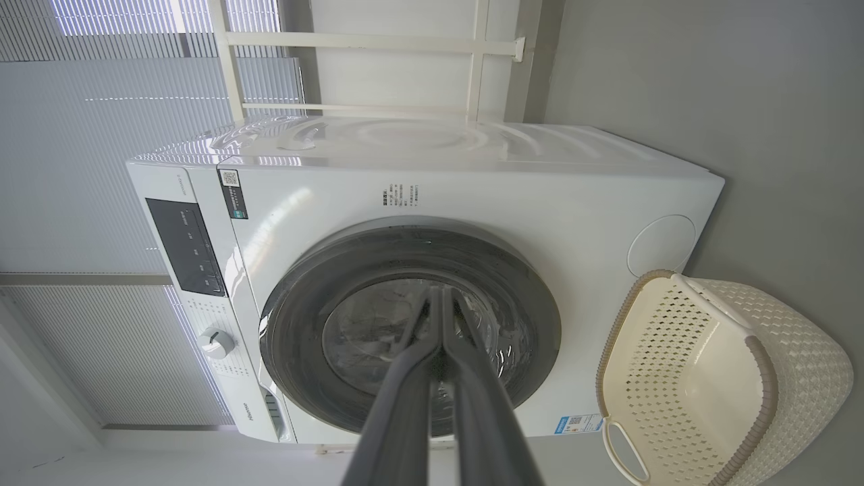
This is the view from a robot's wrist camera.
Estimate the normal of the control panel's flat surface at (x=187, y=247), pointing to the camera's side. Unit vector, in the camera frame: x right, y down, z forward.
(-0.02, 0.45, -0.89)
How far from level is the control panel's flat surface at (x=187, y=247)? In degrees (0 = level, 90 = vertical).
86°
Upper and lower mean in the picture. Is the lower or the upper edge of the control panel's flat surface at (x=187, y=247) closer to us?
the upper edge
